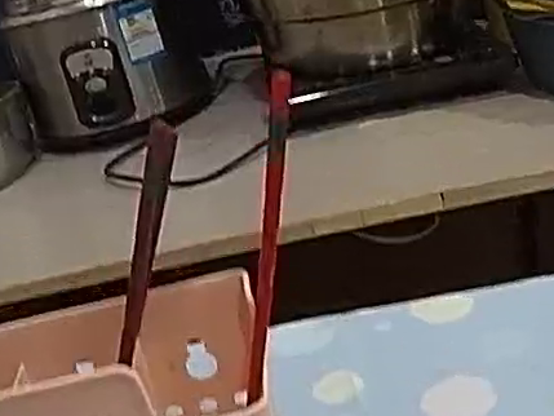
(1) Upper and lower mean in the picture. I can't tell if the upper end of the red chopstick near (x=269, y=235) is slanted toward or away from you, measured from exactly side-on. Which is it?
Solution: toward
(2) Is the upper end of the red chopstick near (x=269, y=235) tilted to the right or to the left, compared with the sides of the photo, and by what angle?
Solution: right by 5°
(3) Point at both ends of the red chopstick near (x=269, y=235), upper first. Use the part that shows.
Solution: (x=281, y=67) and (x=252, y=402)
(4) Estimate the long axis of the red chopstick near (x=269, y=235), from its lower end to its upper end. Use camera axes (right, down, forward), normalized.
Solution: x=0.09, y=-0.99, z=-0.10
